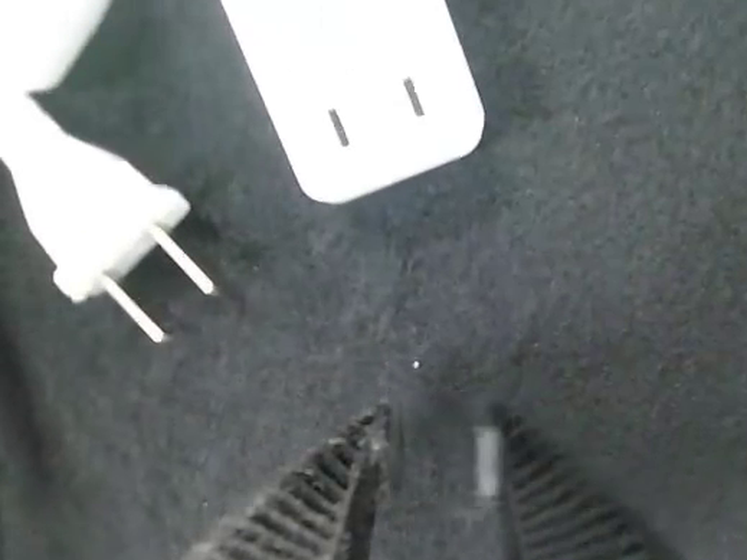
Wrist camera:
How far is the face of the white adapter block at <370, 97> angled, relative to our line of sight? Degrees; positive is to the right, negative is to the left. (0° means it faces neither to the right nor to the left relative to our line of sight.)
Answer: -10
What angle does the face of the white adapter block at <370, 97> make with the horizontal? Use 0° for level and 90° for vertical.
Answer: 5 degrees
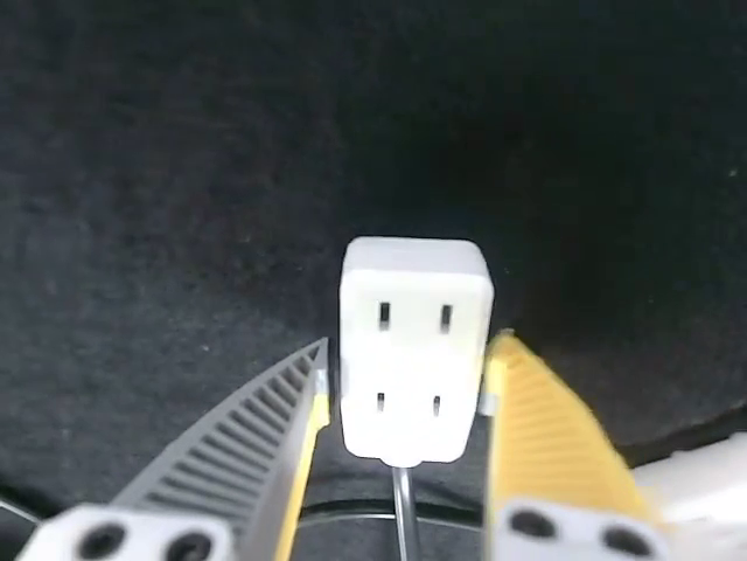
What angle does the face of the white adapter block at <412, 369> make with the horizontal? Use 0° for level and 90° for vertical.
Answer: 4 degrees
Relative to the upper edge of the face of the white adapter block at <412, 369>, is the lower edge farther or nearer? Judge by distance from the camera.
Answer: farther
